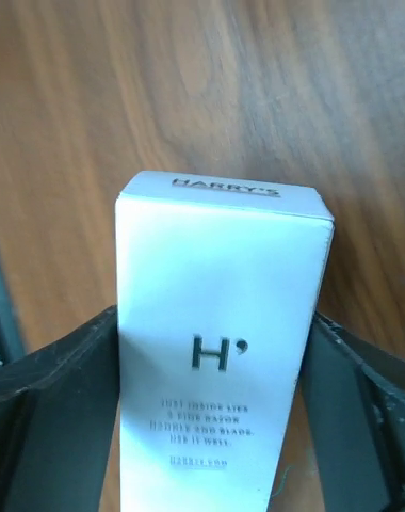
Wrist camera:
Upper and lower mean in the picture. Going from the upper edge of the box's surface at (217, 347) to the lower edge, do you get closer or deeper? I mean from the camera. Deeper
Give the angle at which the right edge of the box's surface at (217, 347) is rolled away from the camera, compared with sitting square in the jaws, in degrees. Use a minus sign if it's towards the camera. -2
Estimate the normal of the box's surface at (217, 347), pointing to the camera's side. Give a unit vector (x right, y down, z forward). (-0.06, 0.39, -0.92)
